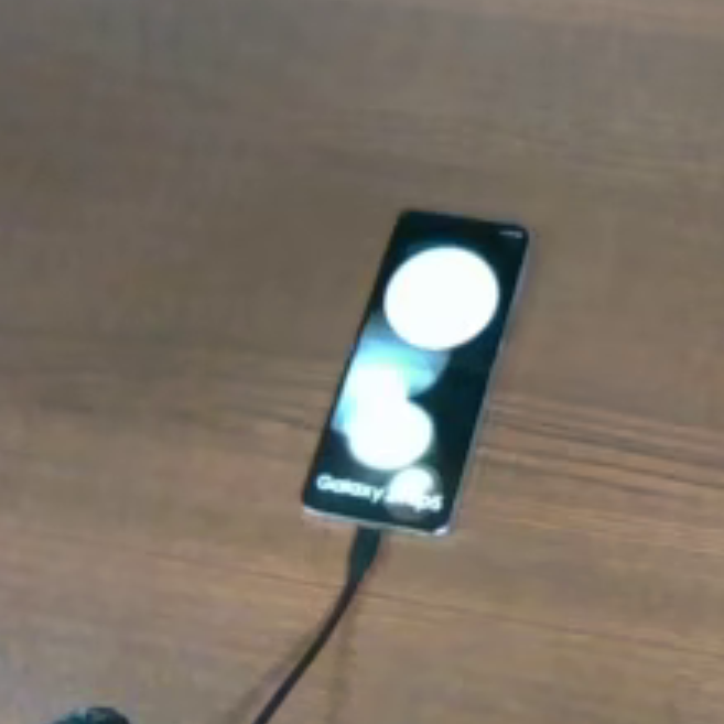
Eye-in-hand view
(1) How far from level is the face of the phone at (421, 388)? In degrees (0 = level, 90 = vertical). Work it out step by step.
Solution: Normal (right, down, forward): x=-0.26, y=-0.43, z=-0.86
Up: x=-0.26, y=-0.44, z=-0.86
Result: 1°.
